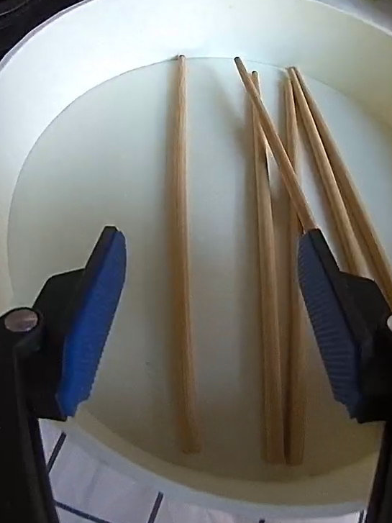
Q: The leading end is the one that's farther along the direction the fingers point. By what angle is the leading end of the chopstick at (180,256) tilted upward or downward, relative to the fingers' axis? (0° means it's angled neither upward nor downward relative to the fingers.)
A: up by 31 degrees
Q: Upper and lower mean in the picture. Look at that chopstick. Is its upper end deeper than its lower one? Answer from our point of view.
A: yes
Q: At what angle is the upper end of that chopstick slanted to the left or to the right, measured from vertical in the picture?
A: left by 1 degree
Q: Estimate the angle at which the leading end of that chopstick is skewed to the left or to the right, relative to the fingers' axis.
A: left by 3 degrees
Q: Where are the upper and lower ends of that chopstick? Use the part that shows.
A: (179,55) and (186,453)
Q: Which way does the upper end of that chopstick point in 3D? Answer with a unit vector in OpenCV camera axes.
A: [-0.03, -0.90, 0.44]
